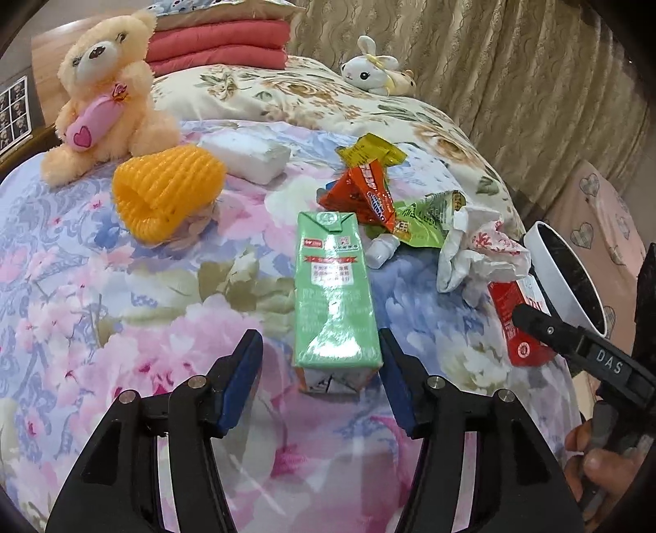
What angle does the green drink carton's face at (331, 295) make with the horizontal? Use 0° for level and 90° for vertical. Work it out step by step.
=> Normal (right, down, forward): (0.04, -0.62, -0.78)
Up: (0.22, -0.64, -0.73)
Result: 11 degrees
